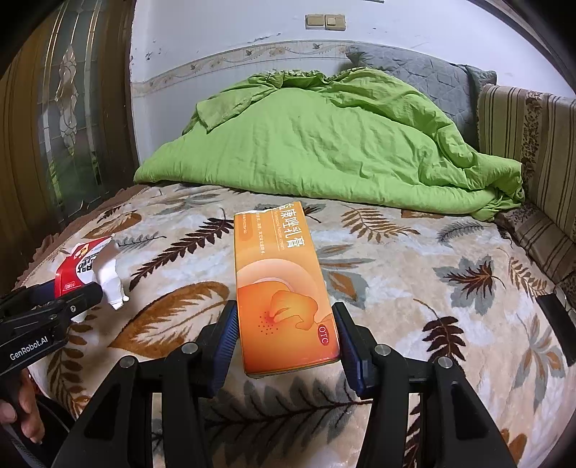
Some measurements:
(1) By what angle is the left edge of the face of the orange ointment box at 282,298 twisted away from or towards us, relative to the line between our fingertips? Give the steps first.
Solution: Normal (right, down, forward): (-0.10, -0.63, -0.77)
Line between the fingertips: (1.00, 0.00, 0.02)
Result: 7° away.
